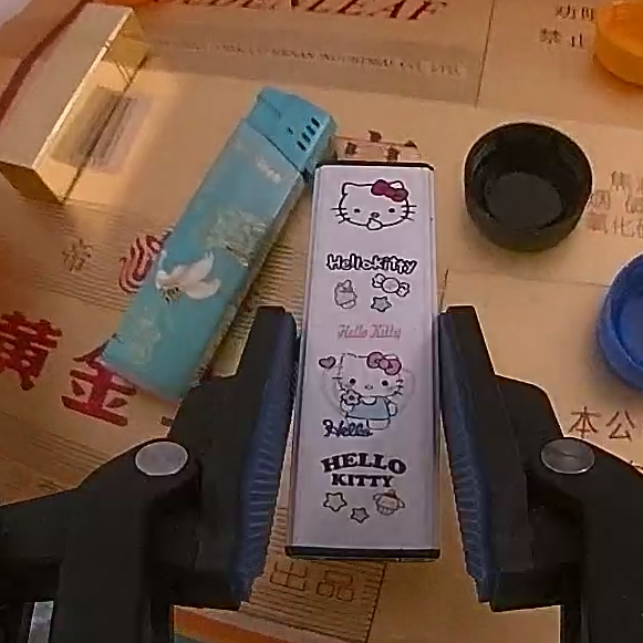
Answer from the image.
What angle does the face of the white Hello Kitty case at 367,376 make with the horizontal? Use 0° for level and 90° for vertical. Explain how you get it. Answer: Normal (right, down, forward): x=-0.07, y=-0.36, z=-0.93
Up: x=-0.14, y=-0.42, z=-0.90
Result: 5°.
